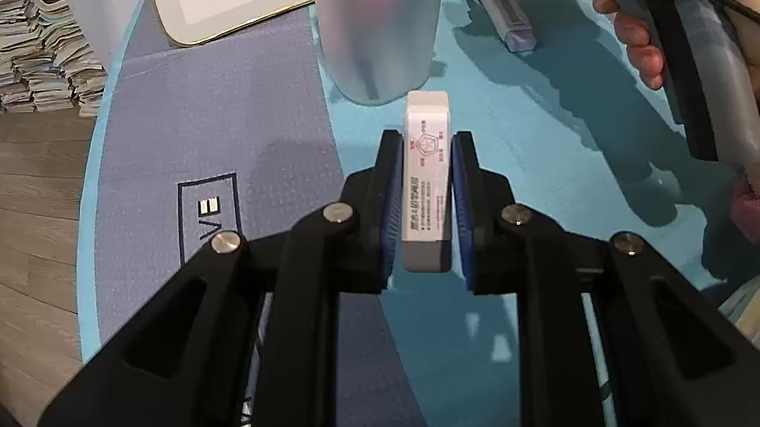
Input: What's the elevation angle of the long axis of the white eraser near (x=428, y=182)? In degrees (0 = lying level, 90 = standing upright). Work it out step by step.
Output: Ends: upper (x=429, y=90); lower (x=426, y=272)
Axis, lower to upper (right, down, forward): (0.03, -1.00, -0.09)
Up: (-0.03, -0.34, -0.94)
Result: 25 deg.
